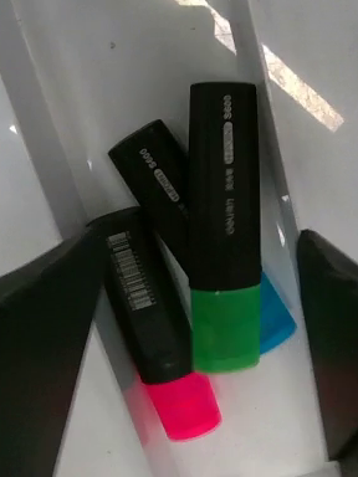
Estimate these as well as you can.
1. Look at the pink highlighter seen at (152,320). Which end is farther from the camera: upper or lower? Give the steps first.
Ends: upper (116,211); lower (192,439)
Axis, lower to upper (right, down, forward): x=-0.28, y=-0.91, z=-0.31
Result: The lower end.
